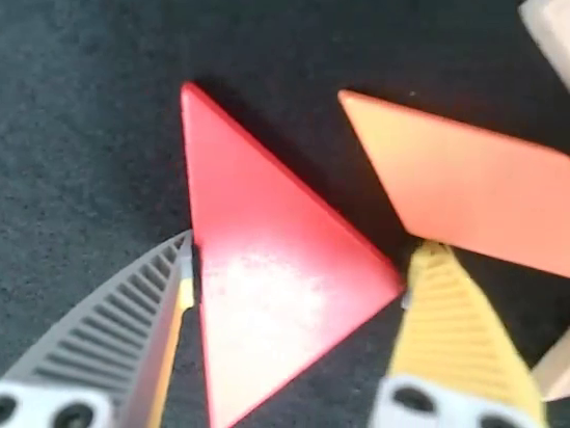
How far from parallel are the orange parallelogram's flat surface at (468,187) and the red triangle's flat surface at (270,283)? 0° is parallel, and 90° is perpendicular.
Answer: 9°.
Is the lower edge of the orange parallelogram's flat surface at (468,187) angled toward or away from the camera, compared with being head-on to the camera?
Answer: Away from the camera.
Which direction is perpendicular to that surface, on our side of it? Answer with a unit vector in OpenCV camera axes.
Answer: x=-0.10, y=0.54, z=-0.83
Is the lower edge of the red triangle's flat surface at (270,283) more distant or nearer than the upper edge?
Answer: More distant.
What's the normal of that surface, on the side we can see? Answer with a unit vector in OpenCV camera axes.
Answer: x=0.02, y=0.45, z=-0.89
